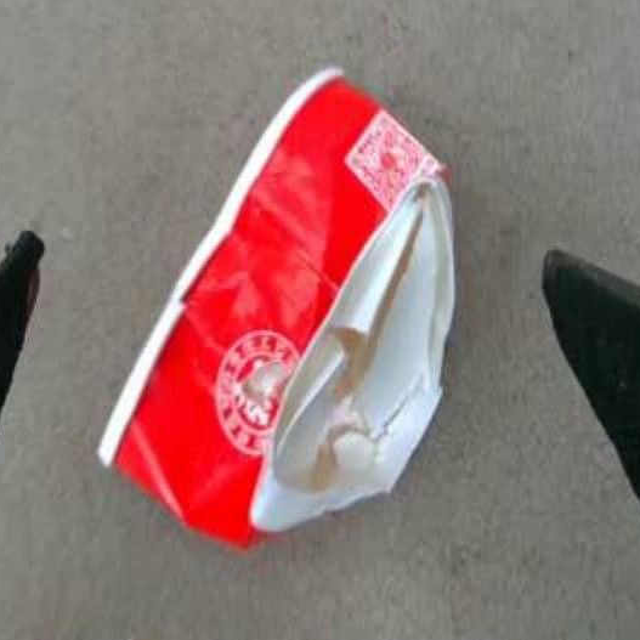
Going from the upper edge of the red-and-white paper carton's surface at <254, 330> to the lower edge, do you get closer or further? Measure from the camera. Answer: Closer
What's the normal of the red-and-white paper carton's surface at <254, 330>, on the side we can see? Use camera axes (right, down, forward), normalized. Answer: x=0.05, y=-0.18, z=-0.98
